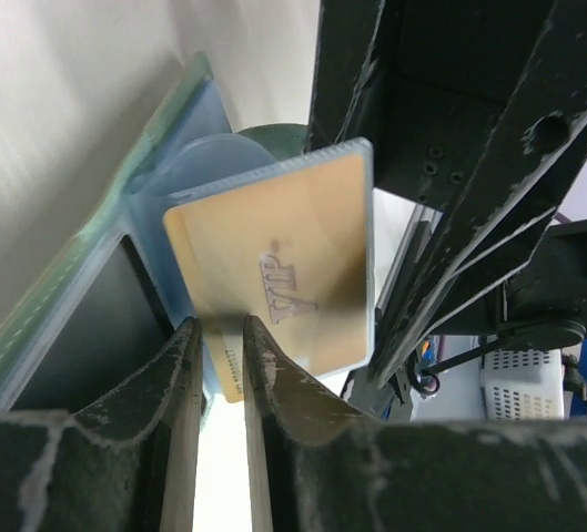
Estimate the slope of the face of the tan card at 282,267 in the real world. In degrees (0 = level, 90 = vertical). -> 49°.
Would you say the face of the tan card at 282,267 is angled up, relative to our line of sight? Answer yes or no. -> No.
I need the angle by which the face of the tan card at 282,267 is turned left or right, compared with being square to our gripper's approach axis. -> 16° right.
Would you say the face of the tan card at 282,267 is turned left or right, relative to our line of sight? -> Right.
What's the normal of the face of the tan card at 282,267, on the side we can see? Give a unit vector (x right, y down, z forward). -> [0.37, 0.46, -0.81]
